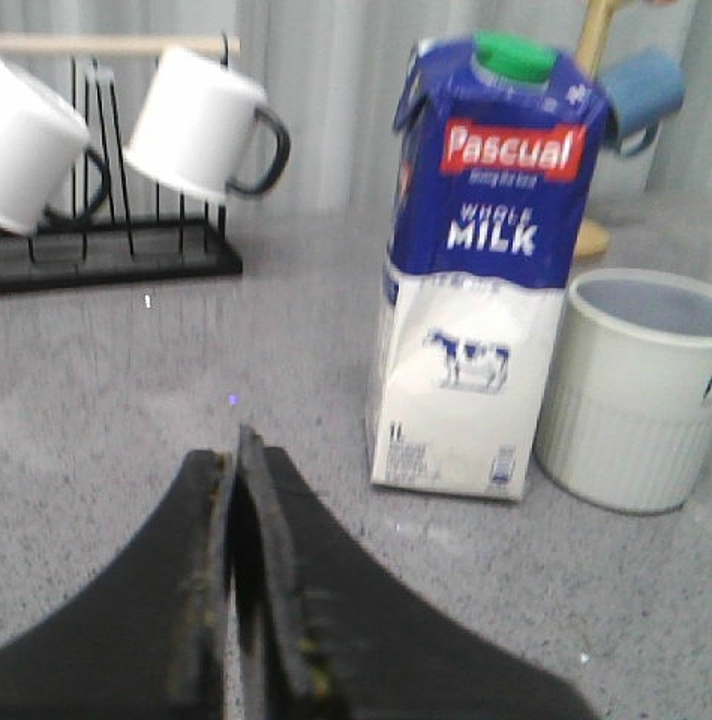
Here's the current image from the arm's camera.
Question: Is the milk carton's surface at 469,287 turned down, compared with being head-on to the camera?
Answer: Yes

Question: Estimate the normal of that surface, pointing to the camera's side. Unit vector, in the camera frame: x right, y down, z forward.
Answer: [-0.04, 0.40, -0.91]

